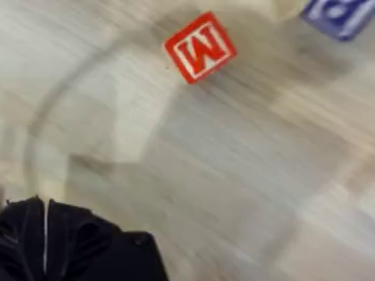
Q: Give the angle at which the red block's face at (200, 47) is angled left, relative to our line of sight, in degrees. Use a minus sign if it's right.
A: -8
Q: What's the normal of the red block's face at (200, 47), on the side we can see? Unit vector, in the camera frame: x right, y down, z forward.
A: x=0.11, y=0.23, z=-0.97
